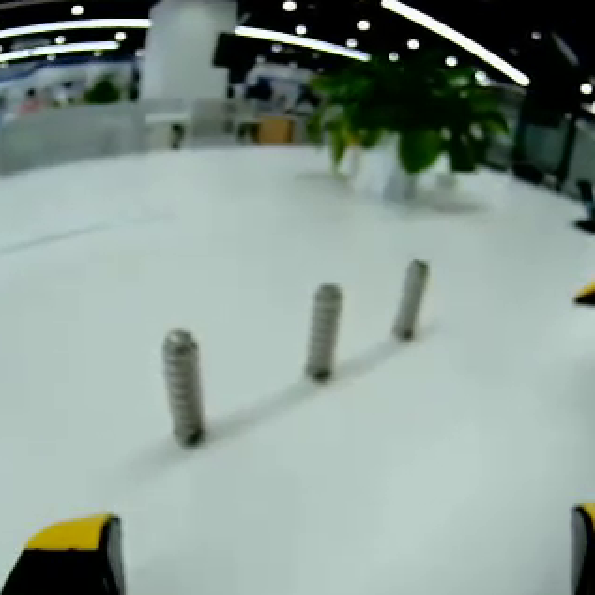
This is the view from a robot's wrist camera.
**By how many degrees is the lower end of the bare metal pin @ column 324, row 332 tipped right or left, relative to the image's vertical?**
8° left.

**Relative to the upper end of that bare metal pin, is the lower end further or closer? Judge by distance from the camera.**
Further.

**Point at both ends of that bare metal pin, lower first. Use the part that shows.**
column 317, row 380 and column 330, row 284

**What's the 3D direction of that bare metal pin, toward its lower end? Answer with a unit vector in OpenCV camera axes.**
[-0.08, 0.88, 0.48]

